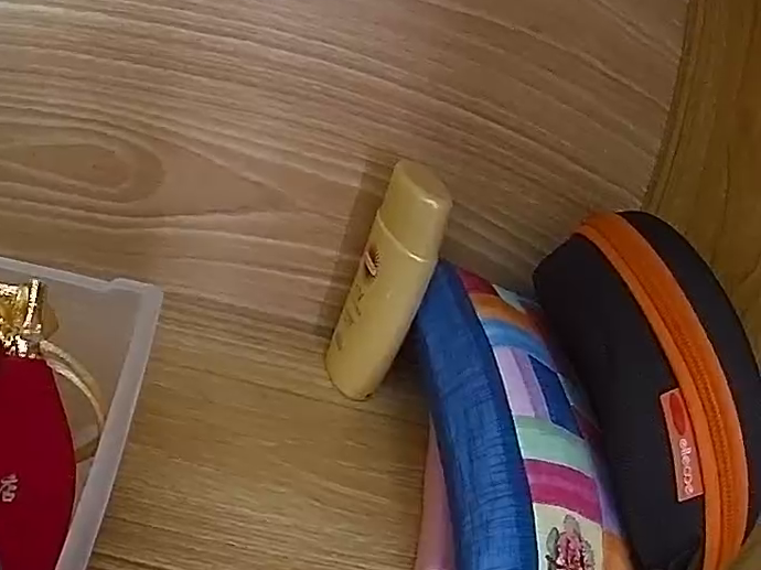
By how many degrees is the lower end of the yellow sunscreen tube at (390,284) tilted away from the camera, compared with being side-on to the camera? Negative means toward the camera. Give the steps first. Ends: lower (340,394); upper (430,170)
Axis, upper to lower (right, down, forward): x=-0.38, y=0.81, z=0.44
Result: 26
